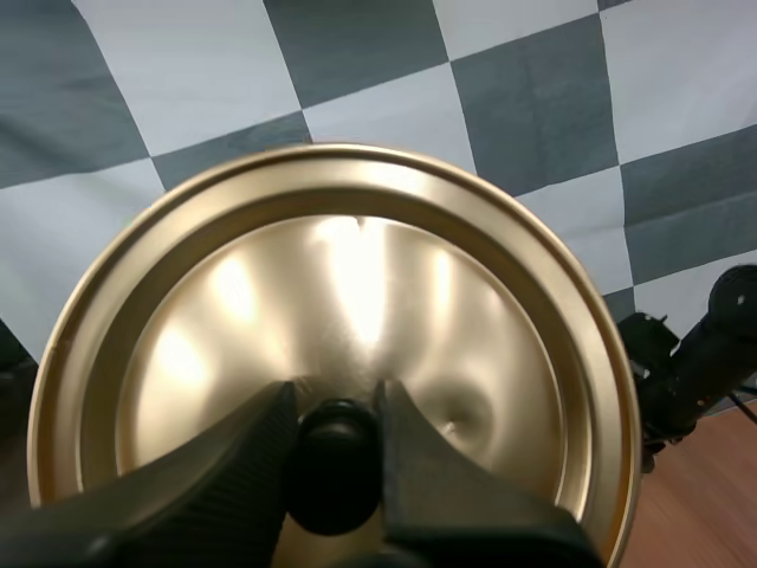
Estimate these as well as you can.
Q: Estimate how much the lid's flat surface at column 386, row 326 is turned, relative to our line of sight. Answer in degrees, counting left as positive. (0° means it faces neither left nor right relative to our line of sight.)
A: 1
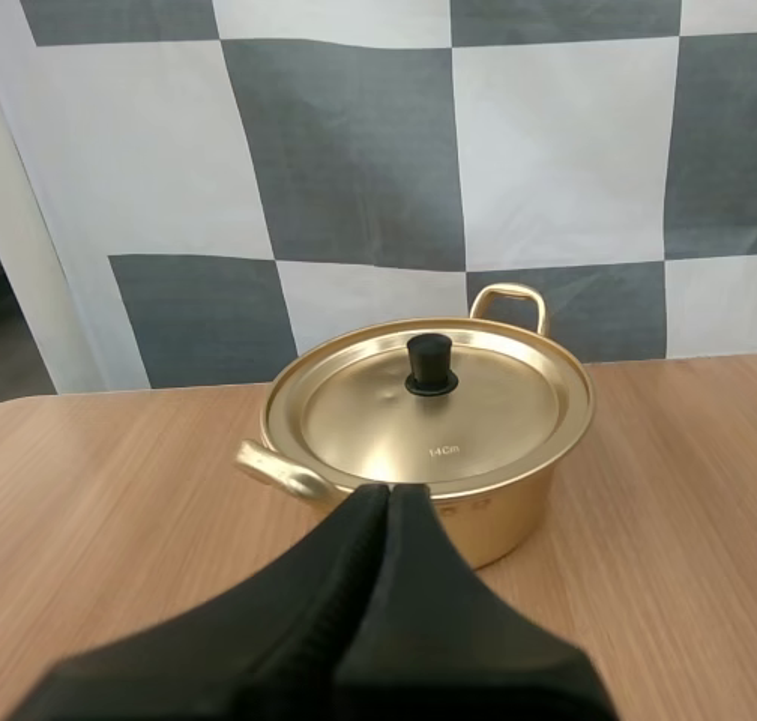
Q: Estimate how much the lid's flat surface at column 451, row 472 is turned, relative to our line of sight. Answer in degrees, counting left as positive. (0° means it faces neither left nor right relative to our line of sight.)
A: 7
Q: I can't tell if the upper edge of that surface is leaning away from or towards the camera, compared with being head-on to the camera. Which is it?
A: Away
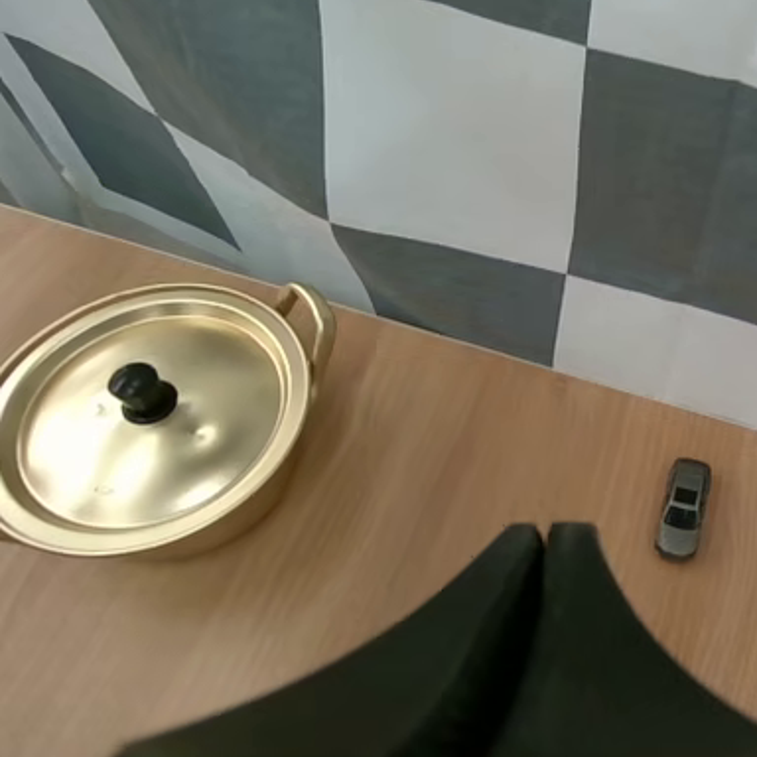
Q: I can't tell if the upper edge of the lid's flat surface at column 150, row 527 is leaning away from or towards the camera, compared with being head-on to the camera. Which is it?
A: Away
